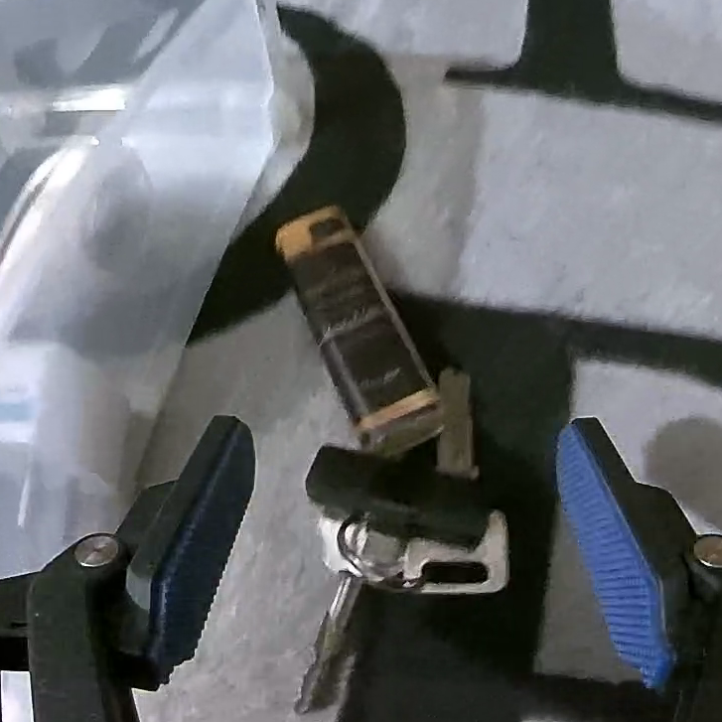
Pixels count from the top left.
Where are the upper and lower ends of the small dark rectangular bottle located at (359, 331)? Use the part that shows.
(308, 214) and (411, 447)
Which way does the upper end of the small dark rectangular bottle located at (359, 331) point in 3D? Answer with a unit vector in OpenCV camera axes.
[-0.34, -0.79, 0.51]
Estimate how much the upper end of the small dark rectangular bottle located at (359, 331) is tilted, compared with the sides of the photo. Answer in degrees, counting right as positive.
-24
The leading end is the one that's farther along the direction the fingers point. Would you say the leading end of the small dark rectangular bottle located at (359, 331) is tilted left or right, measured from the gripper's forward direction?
left
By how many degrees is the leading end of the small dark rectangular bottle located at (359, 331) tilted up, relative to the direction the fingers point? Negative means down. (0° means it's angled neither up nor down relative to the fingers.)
36
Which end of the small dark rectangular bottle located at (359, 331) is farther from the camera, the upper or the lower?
upper
